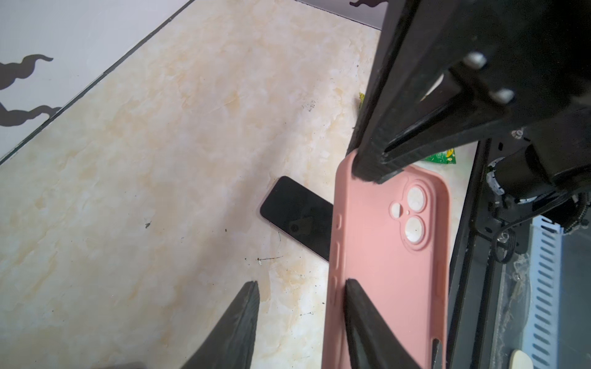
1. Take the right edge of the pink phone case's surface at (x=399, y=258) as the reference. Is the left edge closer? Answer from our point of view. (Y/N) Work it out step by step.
Normal (right, down, forward): (0.29, -0.12, -0.95)
Result: Y
